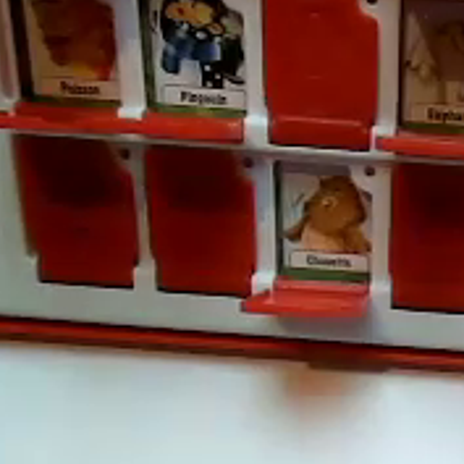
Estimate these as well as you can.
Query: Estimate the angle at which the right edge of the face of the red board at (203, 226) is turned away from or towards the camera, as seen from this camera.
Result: Towards the camera by 16°.
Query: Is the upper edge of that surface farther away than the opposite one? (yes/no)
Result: No.
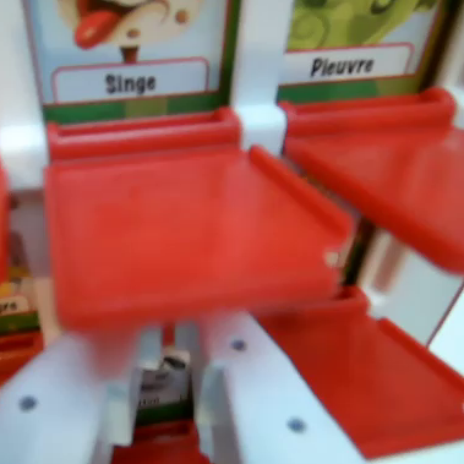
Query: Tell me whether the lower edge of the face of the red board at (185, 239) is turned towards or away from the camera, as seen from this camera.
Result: Towards the camera.
